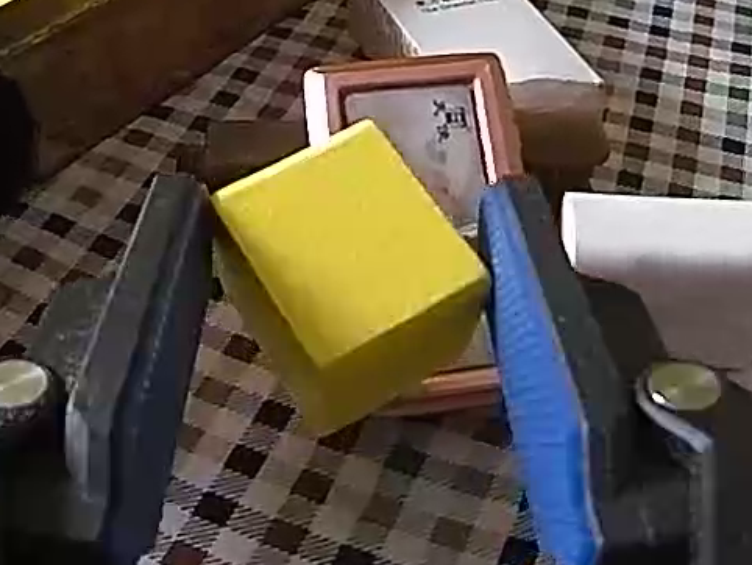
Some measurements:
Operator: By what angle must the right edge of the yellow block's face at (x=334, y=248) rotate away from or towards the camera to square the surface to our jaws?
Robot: Turn it towards the camera by 2 degrees.
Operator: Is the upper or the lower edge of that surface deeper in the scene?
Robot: Upper.
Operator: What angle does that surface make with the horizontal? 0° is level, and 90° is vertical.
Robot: 19 degrees.
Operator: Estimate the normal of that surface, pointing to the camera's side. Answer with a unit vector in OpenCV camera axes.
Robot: x=0.07, y=-0.35, z=-0.93
